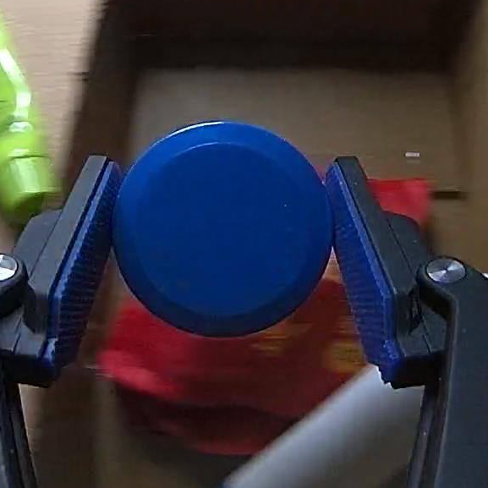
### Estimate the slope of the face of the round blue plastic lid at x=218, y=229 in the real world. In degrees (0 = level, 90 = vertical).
15 degrees.

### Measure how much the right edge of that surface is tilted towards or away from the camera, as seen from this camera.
0 degrees.

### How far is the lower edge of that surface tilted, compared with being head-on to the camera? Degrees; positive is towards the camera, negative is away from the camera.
-3

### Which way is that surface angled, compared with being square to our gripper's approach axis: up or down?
Up.

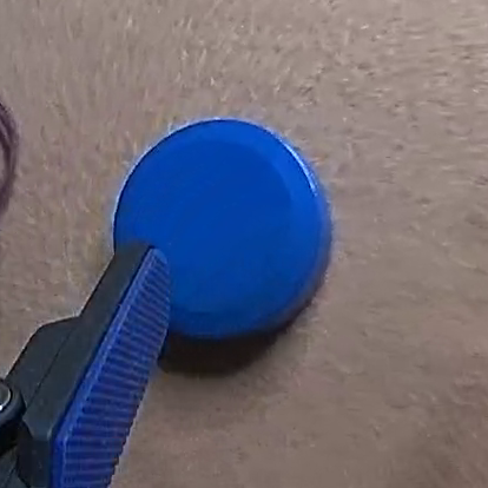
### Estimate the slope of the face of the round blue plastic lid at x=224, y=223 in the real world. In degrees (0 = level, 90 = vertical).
4 degrees.

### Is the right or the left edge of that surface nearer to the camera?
The right edge.

